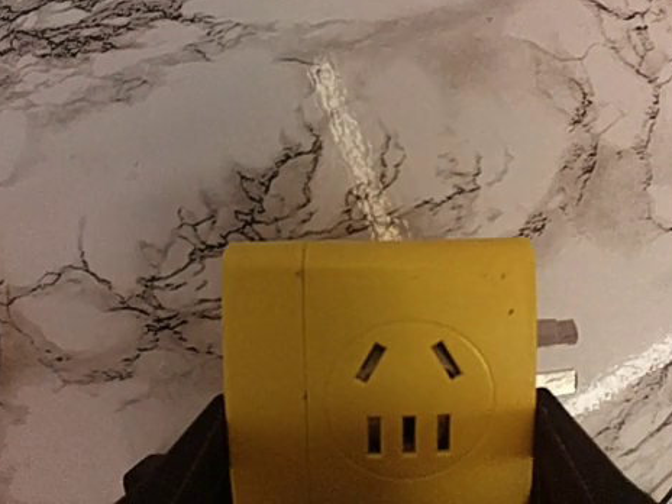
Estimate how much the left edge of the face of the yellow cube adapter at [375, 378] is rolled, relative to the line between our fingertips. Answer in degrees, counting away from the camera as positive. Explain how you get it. Normal (right, down, forward): (-0.07, -0.01, -1.00)
Line between the fingertips: (1.00, -0.01, -0.10)
Result: -2
